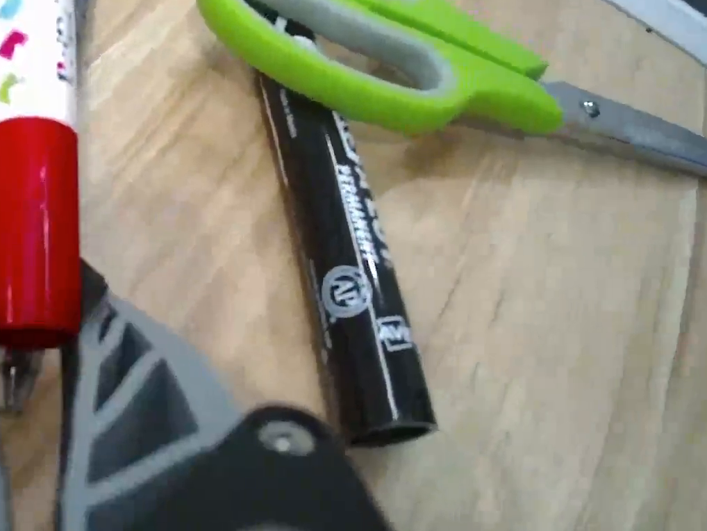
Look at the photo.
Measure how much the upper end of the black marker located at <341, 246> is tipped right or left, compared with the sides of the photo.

Left by 15 degrees

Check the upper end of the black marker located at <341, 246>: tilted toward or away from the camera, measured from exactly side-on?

Away

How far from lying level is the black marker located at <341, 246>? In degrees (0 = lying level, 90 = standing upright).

1 degree

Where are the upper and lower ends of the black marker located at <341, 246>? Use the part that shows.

<287, 65> and <391, 443>

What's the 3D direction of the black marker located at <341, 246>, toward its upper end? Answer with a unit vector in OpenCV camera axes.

(-0.23, -0.89, 0.39)

